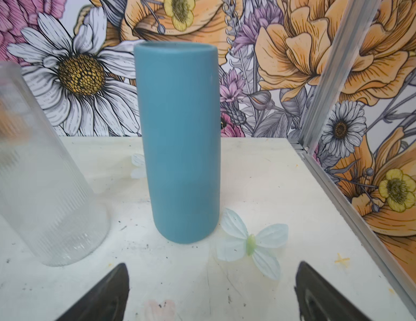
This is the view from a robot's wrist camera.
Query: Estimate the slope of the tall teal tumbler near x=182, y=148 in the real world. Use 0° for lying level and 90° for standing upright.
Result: 86°
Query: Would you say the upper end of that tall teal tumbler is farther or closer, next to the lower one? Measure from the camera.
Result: closer
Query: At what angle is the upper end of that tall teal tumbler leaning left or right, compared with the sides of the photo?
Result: 4° left
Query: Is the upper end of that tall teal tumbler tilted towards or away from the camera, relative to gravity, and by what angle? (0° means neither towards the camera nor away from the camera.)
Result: 4° away from the camera
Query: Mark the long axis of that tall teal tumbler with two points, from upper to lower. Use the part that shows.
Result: x=175, y=41 and x=188, y=243
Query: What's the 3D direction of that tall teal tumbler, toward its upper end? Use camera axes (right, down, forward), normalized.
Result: (0.02, -0.85, -0.53)
